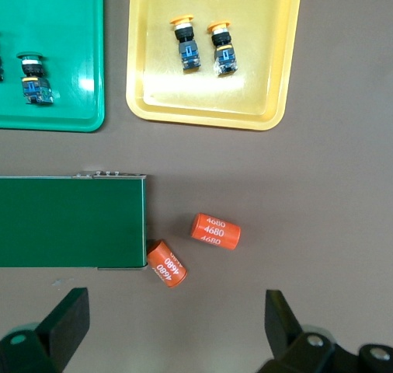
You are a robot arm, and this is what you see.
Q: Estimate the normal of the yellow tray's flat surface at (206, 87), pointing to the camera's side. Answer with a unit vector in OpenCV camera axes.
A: x=0.04, y=0.20, z=-0.98
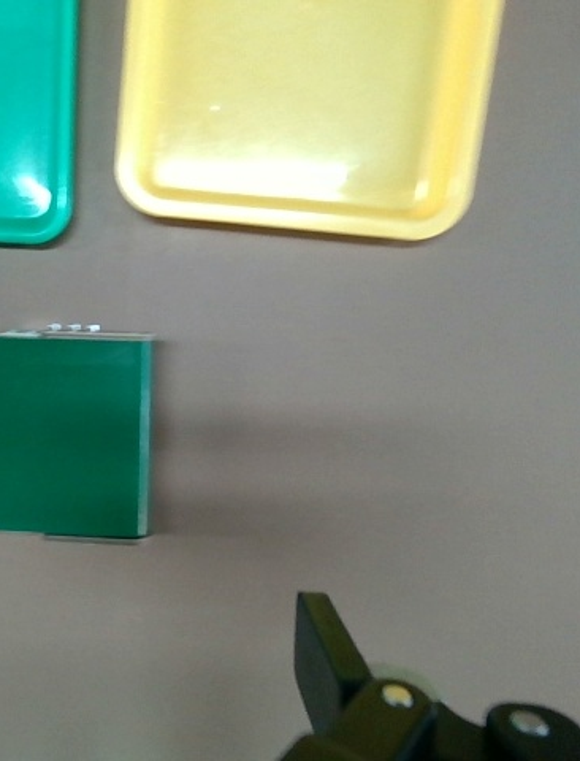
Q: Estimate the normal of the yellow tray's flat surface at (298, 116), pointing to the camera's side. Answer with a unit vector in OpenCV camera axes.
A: x=0.12, y=0.15, z=-0.98
